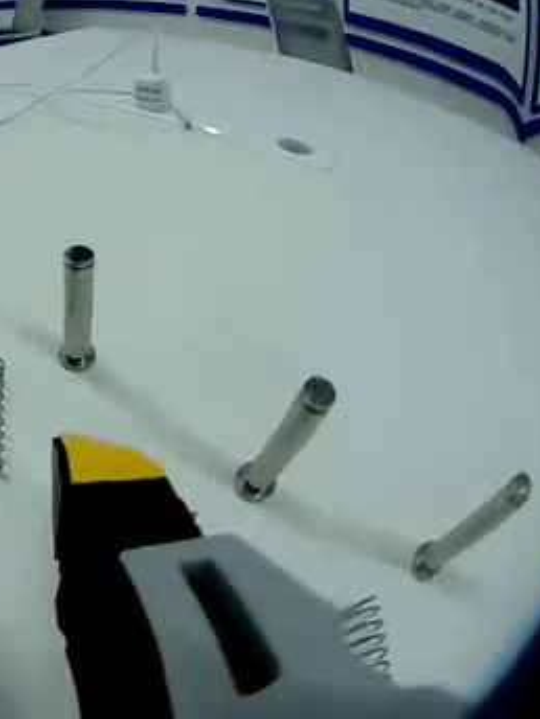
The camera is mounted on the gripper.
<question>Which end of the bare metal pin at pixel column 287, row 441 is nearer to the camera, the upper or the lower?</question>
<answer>The upper end</answer>
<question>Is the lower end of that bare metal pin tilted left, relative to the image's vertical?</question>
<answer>Yes</answer>
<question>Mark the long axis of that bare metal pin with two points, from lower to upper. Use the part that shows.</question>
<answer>column 241, row 497 and column 328, row 380</answer>
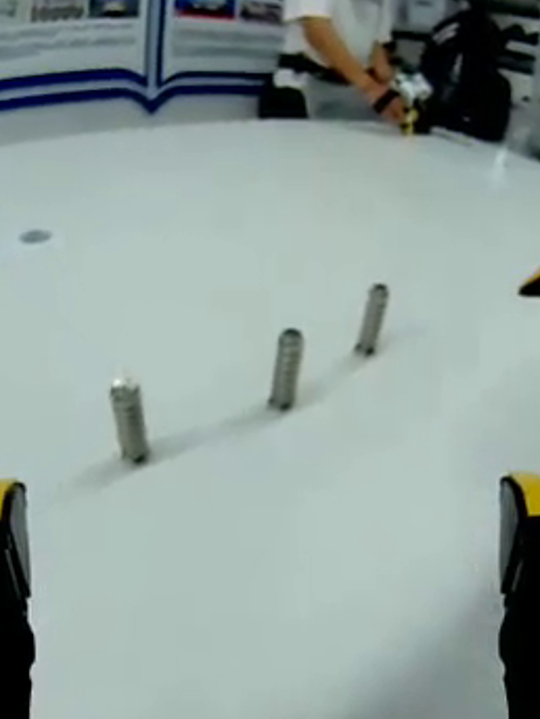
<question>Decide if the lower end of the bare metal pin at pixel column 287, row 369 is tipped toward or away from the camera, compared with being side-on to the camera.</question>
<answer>Away from the camera</answer>
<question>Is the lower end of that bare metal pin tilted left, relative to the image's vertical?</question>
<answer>Yes</answer>
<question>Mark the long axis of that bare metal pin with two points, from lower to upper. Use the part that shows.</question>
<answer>column 280, row 409 and column 293, row 329</answer>
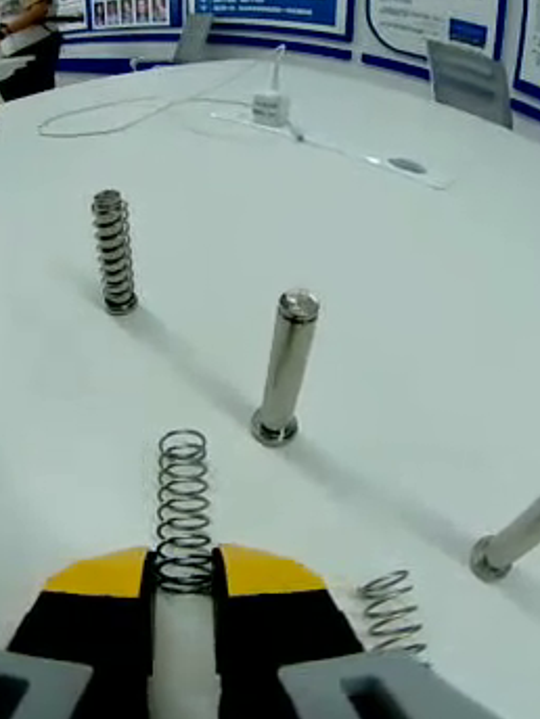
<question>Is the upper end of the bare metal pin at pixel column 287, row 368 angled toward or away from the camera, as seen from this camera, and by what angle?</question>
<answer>Toward the camera by 47 degrees</answer>
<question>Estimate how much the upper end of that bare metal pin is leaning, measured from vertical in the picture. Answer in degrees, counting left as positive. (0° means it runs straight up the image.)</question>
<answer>-11</answer>
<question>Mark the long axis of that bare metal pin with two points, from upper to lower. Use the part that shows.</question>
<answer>column 300, row 290 and column 270, row 445</answer>
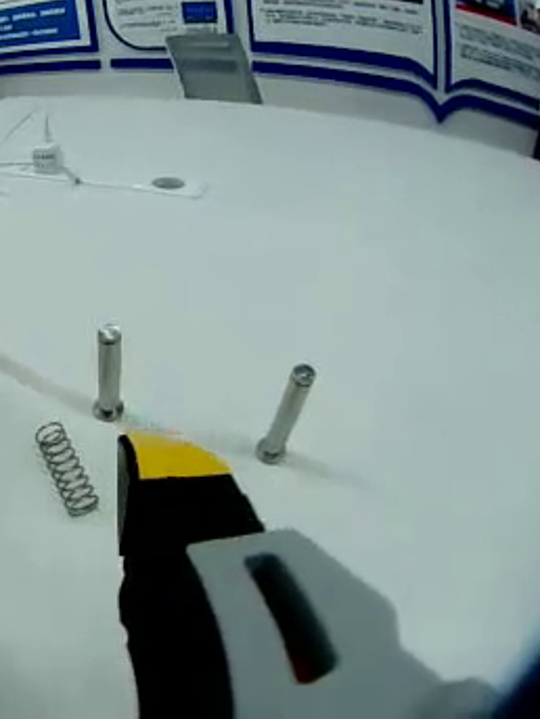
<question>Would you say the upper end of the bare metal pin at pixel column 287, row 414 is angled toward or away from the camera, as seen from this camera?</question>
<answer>Toward the camera</answer>
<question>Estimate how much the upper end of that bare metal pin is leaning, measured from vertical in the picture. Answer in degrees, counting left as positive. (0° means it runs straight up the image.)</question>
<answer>-23</answer>
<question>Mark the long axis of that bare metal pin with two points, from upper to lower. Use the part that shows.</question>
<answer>column 306, row 364 and column 265, row 462</answer>
